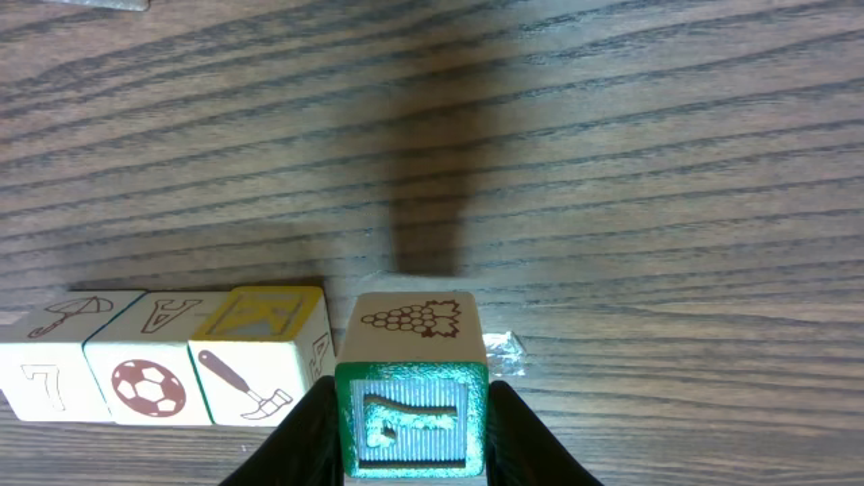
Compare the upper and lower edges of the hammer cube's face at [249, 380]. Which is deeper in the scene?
the lower edge

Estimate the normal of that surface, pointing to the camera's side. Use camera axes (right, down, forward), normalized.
[-0.03, 0.38, -0.92]

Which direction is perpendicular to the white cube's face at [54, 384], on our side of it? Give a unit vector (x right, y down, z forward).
[-0.04, 0.40, -0.92]

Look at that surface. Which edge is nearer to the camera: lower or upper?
the upper edge

